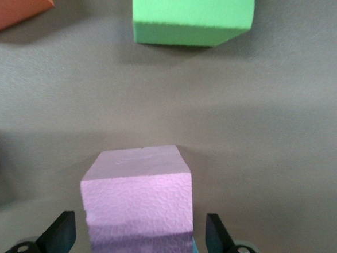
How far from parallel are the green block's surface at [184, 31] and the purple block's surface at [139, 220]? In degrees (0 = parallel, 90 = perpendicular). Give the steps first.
Normal (right, down, forward): x=-0.05, y=0.98, z=0.17
Other normal: x=0.11, y=0.14, z=-0.98
Result: 88°

